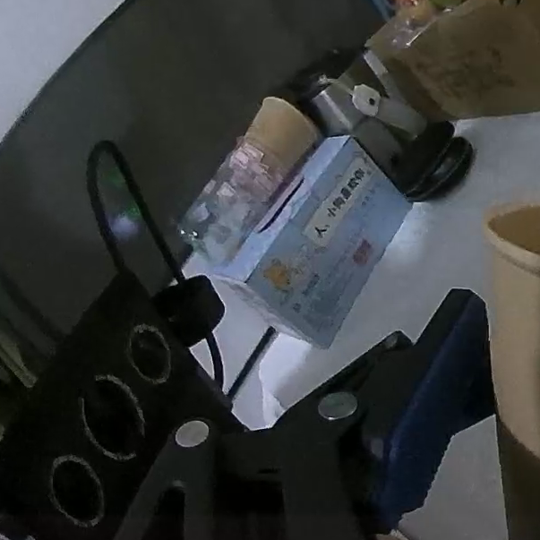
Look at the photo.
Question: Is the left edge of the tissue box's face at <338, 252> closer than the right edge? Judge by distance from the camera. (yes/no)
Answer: Yes.

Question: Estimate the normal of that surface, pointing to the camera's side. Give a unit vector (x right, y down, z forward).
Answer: x=0.37, y=0.06, z=-0.93

